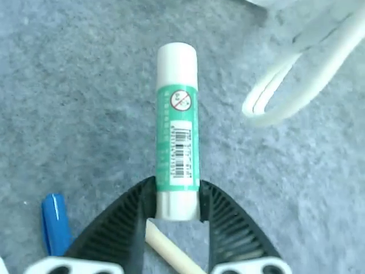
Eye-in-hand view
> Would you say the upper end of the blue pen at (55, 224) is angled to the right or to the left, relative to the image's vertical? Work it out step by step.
Ends: upper (50, 193); lower (60, 255)
Result: left
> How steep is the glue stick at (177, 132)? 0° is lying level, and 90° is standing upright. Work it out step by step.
Ends: upper (174, 43); lower (180, 220)
Axis, lower to upper (right, down, forward): [-0.03, -0.99, 0.14]
Up: [0.10, -0.23, -0.97]
Result: 5 degrees
